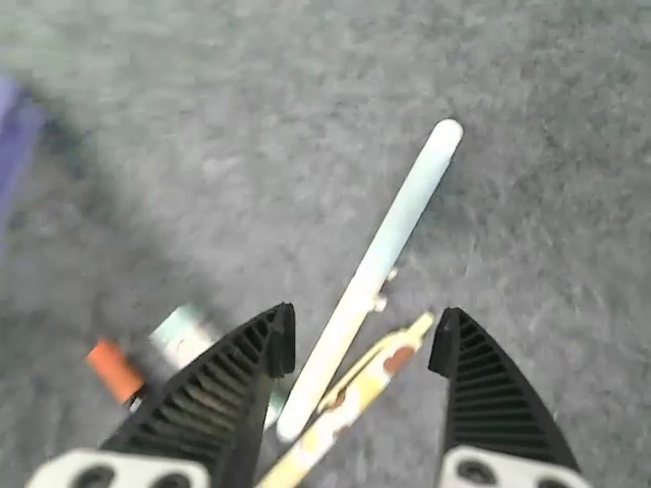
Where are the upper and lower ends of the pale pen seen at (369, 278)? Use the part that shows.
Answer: (455, 121) and (282, 440)
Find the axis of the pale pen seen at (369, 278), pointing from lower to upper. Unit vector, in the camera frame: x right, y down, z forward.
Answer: (0.48, -0.87, 0.06)
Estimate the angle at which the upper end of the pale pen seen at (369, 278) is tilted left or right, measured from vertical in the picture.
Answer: right by 28 degrees
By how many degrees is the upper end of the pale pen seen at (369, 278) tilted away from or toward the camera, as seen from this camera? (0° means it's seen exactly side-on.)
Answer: away from the camera by 2 degrees
